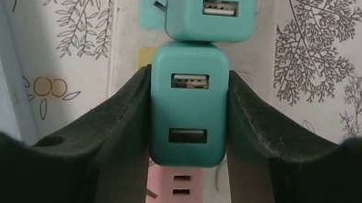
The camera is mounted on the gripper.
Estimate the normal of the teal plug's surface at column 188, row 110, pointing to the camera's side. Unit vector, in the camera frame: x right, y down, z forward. [0.03, 0.17, -0.98]
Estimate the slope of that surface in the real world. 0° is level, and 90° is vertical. 6 deg.
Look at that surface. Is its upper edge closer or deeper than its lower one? Closer.
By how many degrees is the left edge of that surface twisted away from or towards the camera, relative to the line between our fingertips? Towards by 4 deg.
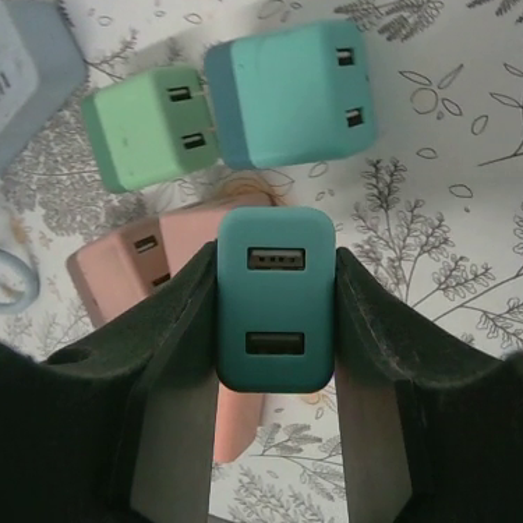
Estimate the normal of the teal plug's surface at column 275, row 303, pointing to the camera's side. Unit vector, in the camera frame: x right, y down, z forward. [-0.08, 0.06, -1.00]
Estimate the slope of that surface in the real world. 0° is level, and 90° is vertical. 38 deg.
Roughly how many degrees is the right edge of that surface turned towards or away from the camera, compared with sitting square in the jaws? Towards by 2 deg.
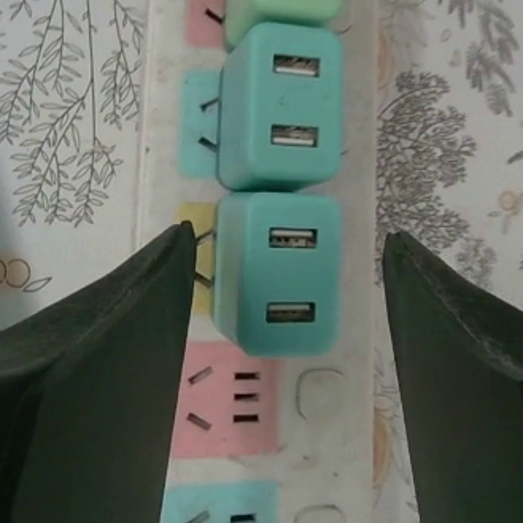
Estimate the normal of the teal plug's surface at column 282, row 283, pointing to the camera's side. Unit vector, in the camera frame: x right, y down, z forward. [0.20, 0.07, -0.98]
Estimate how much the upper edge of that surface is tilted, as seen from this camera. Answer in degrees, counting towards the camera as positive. 6
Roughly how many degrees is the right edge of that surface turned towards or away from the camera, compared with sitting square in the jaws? Away by 15 deg.
